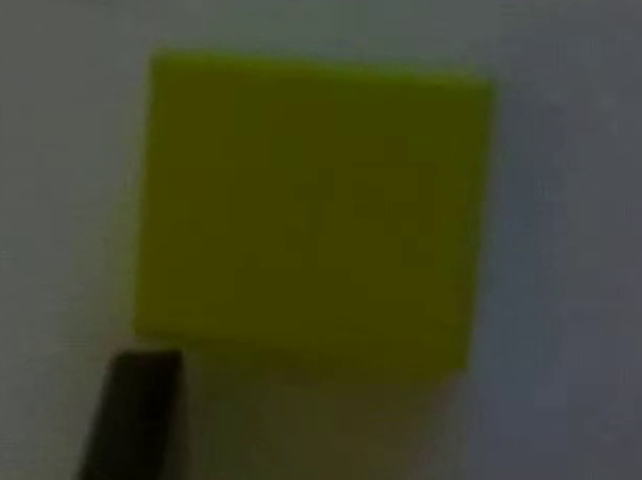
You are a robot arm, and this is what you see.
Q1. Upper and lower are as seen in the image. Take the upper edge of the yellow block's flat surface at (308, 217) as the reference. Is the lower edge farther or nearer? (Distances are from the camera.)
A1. farther

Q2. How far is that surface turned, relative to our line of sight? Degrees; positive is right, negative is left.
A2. -6

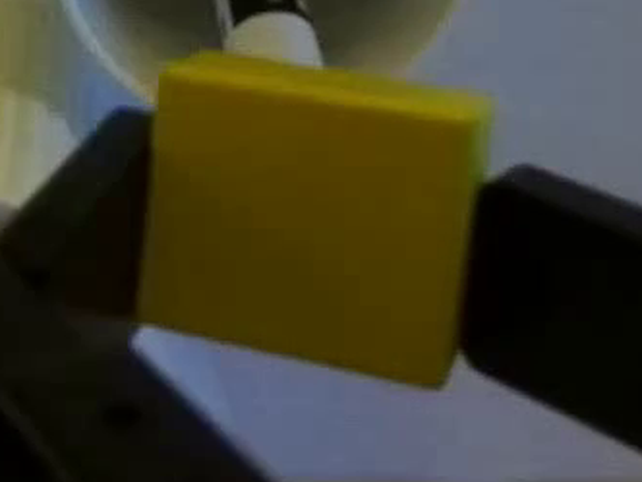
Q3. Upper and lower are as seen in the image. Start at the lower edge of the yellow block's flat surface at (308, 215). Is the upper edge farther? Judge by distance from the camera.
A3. no

